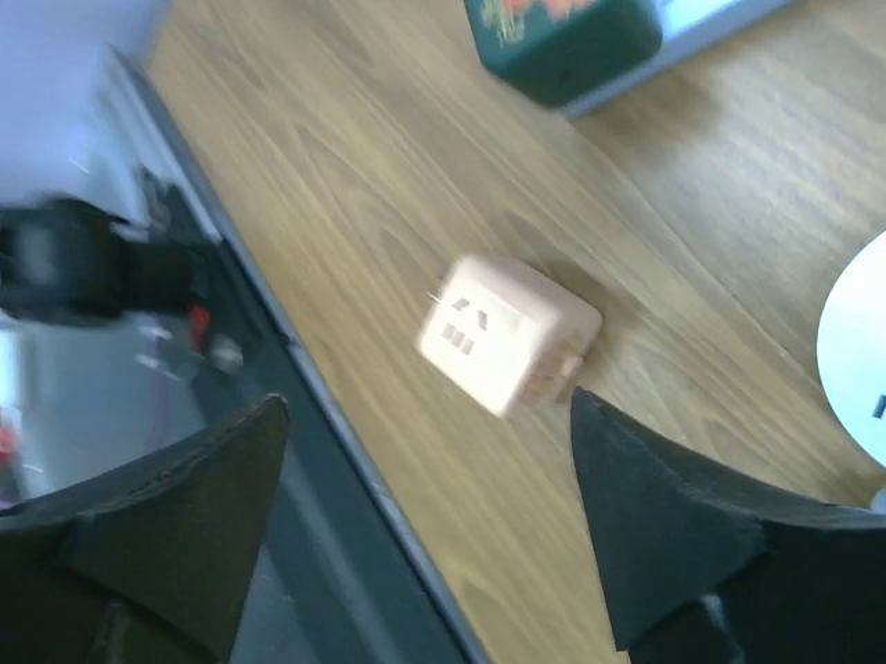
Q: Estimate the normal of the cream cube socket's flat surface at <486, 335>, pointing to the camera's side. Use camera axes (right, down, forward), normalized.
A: [-0.58, 0.02, -0.81]
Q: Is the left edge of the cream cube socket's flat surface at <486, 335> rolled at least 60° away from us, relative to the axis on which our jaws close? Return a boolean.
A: false
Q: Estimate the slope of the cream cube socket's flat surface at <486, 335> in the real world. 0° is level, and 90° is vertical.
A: 1°
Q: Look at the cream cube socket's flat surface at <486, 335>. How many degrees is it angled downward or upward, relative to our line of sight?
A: 2° down
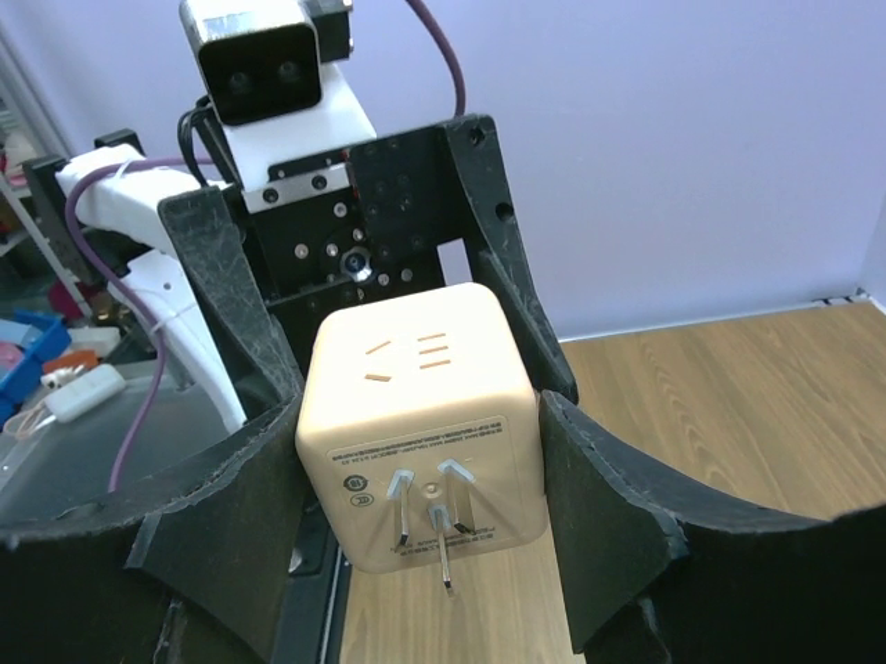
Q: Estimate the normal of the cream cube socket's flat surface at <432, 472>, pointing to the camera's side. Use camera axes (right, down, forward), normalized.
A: [0.08, 0.43, -0.90]
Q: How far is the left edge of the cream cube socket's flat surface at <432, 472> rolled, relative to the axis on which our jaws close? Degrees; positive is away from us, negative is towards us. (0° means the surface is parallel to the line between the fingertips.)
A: -5
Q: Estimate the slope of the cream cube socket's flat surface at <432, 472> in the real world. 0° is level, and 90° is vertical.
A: 80°
